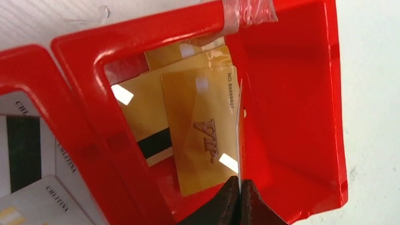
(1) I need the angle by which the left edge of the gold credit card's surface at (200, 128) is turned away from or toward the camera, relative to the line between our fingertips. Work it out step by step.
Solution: Normal (right, down, forward): x=0.41, y=0.15, z=-0.90
Line between the fingertips: x=0.98, y=-0.01, z=-0.19
Result: toward by 35°
